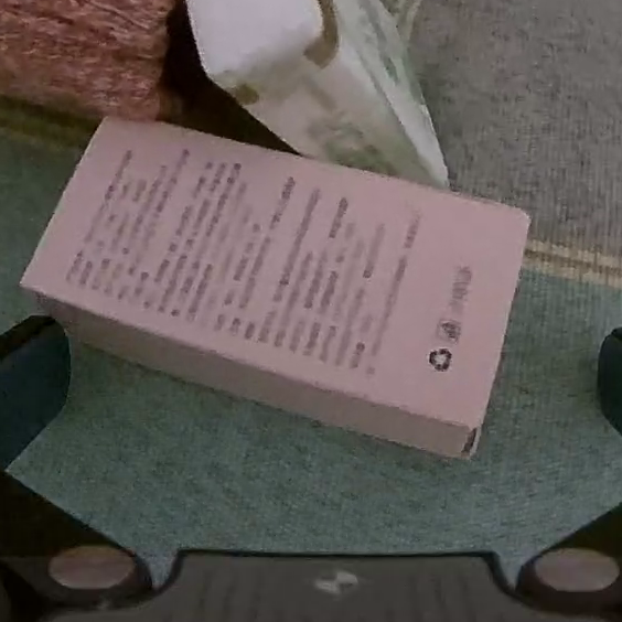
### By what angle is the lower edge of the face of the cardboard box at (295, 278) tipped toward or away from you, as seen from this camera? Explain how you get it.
Normal (right, down, forward): (-0.03, -0.33, -0.94)
Result: 22° toward

